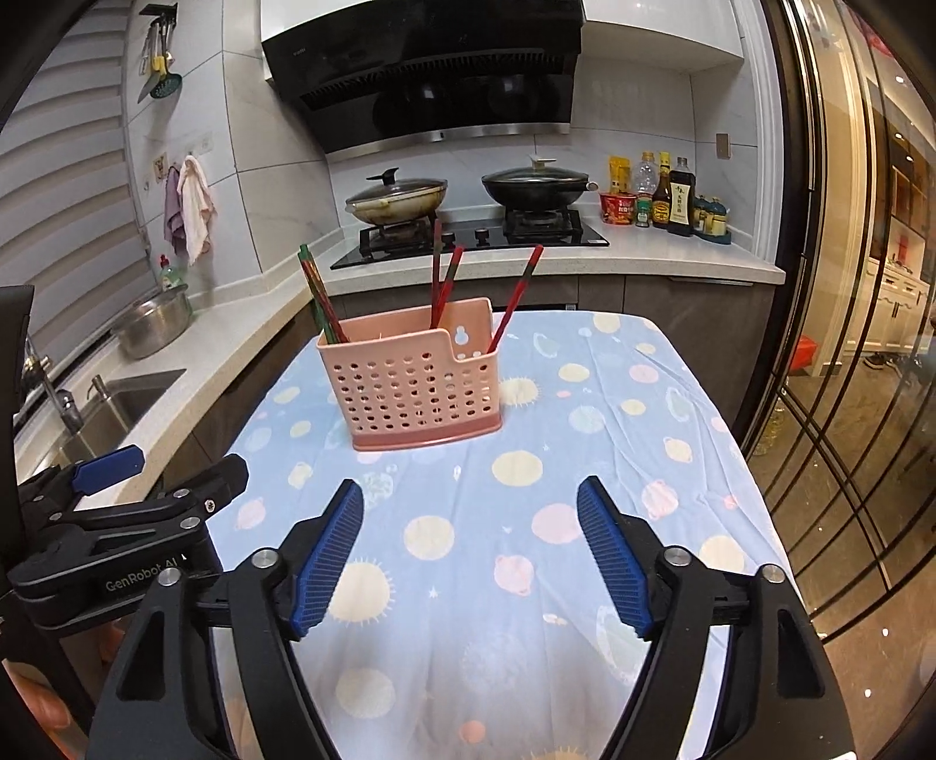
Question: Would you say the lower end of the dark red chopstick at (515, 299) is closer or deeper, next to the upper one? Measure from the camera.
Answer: deeper

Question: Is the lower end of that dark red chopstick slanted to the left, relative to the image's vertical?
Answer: yes

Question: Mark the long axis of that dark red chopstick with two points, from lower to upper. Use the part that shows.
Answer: (488, 354) and (541, 244)

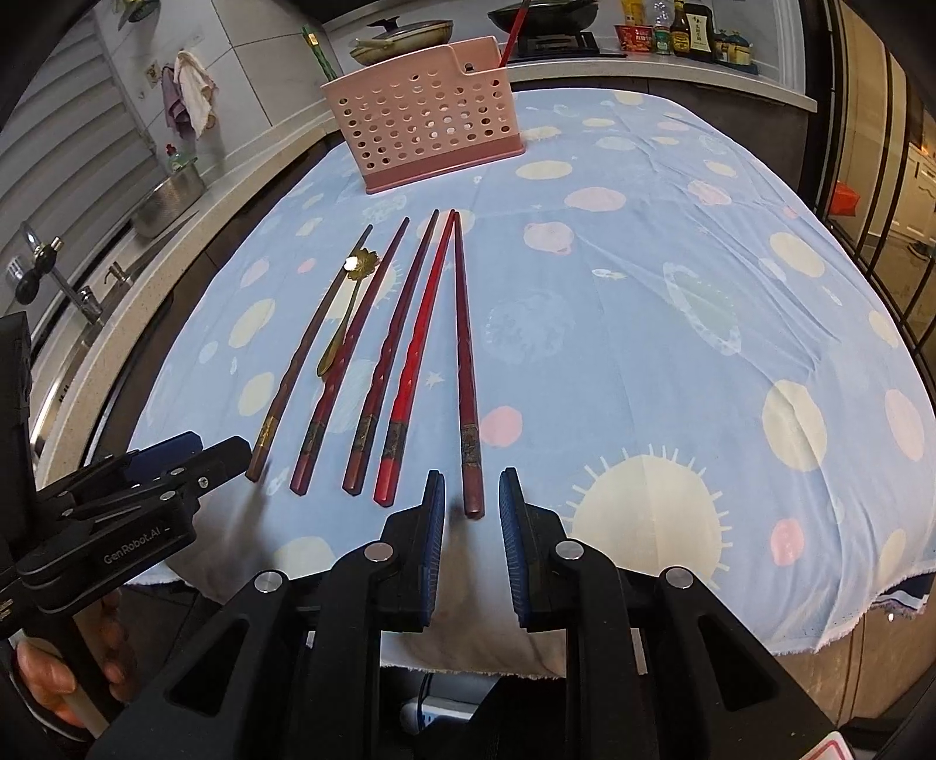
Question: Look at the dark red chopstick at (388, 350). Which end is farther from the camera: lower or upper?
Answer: upper

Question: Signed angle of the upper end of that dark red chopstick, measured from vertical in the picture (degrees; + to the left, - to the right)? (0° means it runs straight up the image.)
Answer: -17

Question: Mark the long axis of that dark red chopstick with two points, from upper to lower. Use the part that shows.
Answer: (437, 210) and (350, 494)

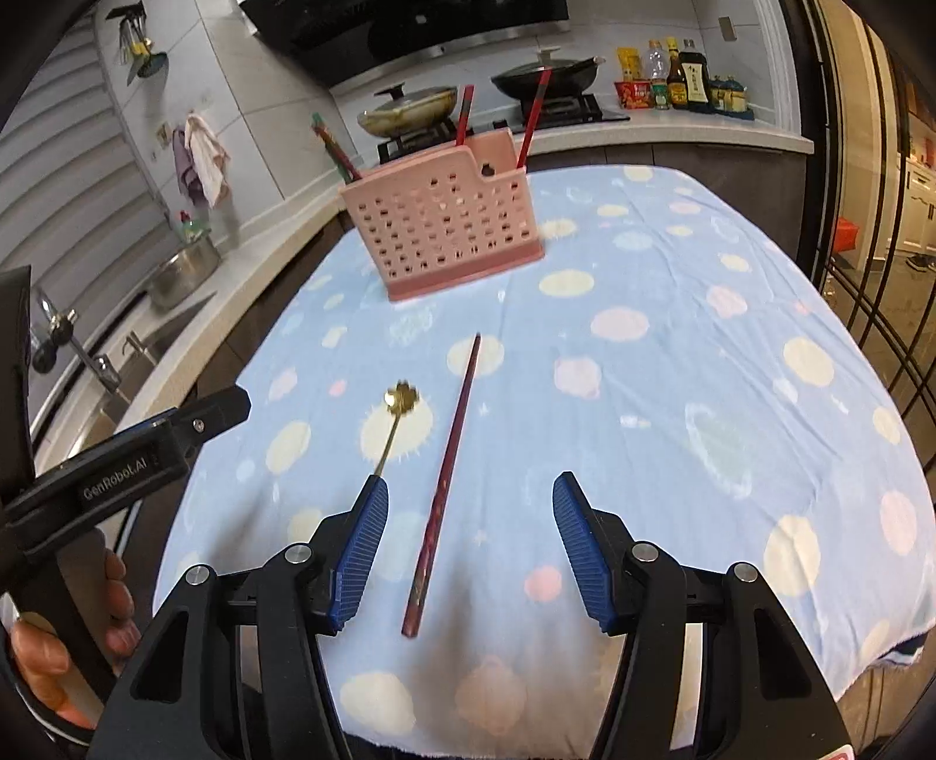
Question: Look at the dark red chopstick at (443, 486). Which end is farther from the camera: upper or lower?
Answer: upper

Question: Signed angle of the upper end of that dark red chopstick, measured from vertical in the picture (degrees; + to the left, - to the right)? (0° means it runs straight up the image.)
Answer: -13

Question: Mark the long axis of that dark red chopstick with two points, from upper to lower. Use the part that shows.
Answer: (479, 333) and (408, 637)

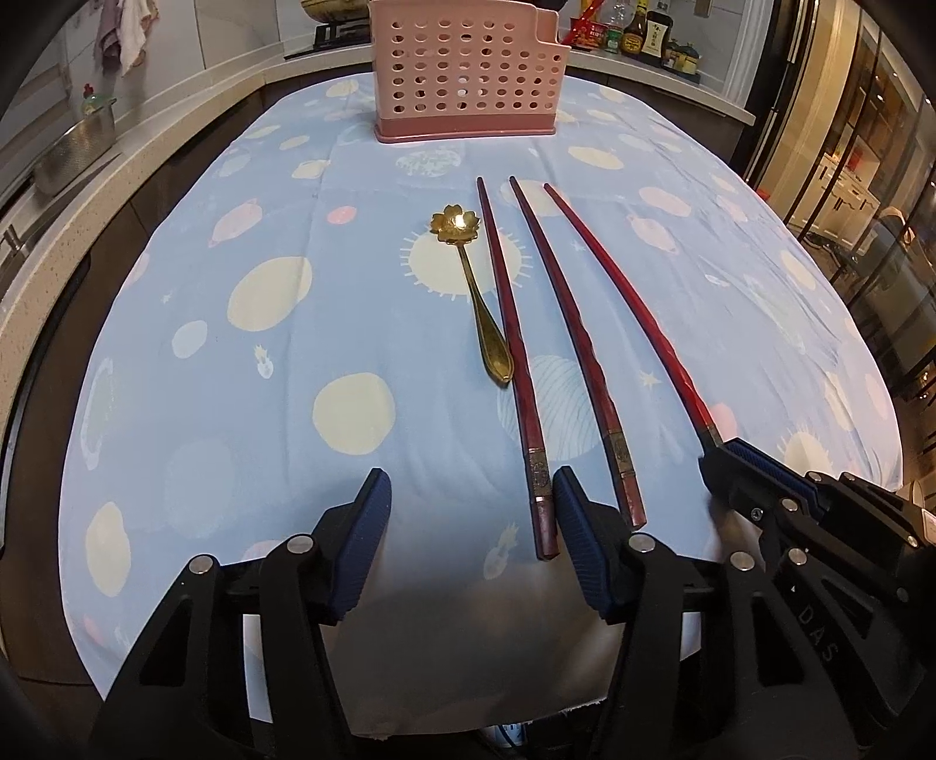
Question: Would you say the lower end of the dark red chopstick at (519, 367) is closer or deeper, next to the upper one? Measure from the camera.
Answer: closer

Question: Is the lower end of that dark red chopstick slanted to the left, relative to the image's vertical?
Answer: no

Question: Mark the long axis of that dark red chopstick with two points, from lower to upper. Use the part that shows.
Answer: (550, 559) and (479, 177)

